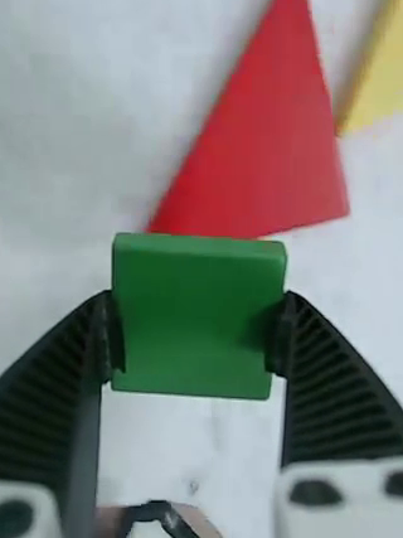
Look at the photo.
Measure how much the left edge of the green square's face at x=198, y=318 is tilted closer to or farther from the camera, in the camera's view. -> 3 degrees farther from the camera
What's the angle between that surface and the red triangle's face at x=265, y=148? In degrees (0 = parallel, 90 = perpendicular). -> 4 degrees
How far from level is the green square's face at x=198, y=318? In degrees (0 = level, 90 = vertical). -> 5 degrees
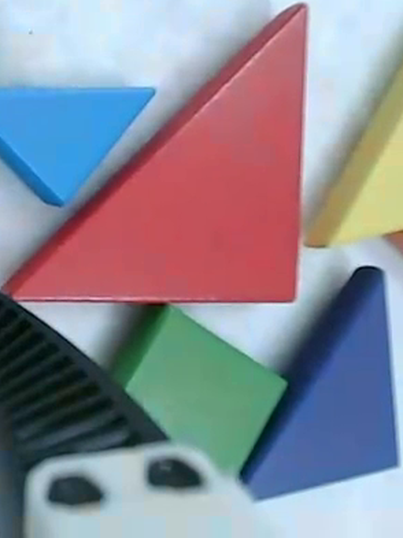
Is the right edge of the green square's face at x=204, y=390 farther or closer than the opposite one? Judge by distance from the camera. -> farther
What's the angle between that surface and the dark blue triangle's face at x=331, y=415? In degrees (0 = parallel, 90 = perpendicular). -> 1 degree
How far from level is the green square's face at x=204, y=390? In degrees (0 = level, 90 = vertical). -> 2 degrees
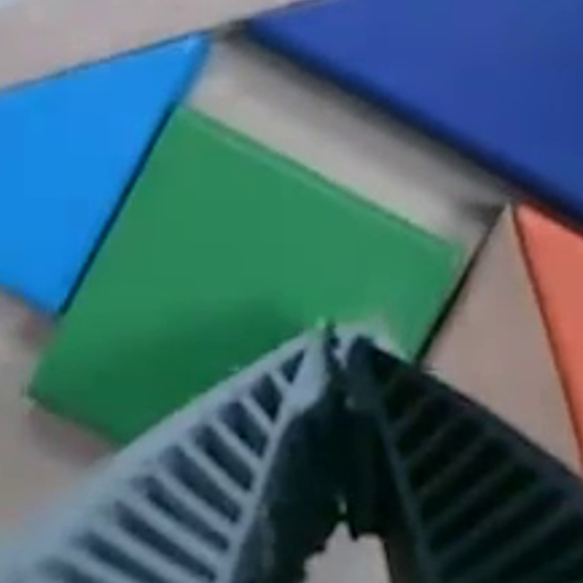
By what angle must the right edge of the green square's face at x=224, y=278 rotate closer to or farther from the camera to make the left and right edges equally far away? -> turn it 5 degrees farther from the camera
